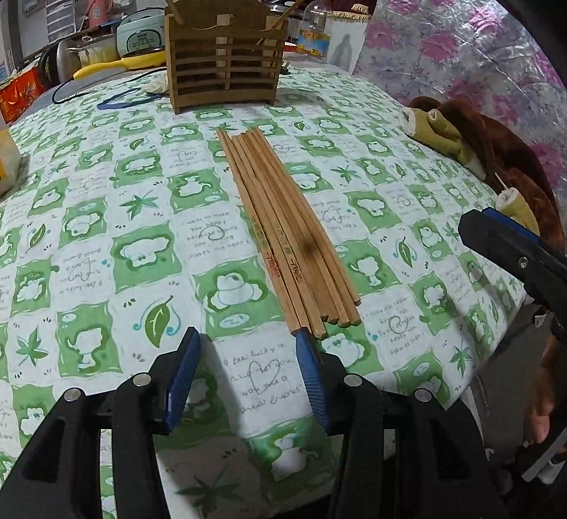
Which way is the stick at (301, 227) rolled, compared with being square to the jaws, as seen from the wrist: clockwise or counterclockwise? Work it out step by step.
Ends: upper (249, 132); lower (344, 327)
Axis, lower to upper (right, down, forward): [-0.33, -0.83, 0.45]
Fingers: [-0.15, -0.22, 0.97]
Result: Counterclockwise
